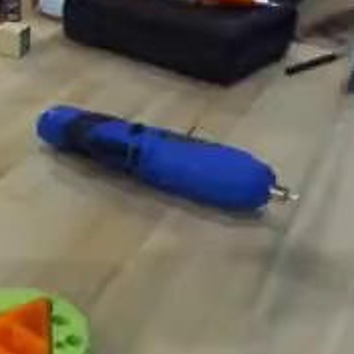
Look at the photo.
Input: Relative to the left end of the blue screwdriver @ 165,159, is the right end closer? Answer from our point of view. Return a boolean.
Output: True
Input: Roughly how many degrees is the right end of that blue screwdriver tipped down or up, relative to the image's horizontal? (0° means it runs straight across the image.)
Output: 18° down.
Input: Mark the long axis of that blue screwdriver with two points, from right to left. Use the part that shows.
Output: 294,202 and 39,117
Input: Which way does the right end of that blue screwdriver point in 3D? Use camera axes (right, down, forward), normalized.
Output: [0.88, 0.31, -0.36]
